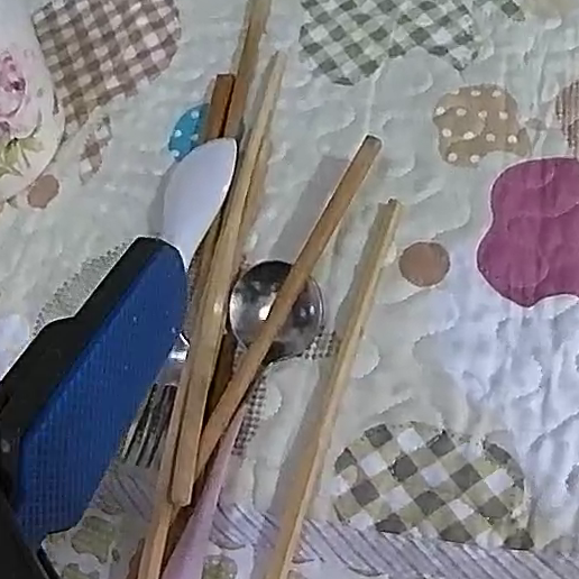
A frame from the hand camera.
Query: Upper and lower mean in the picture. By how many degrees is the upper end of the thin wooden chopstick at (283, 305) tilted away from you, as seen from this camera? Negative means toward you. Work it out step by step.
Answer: Ends: upper (376, 137); lower (193, 471)
Axis, lower to upper (right, down, forward): (0.48, -0.87, 0.12)
Result: 6
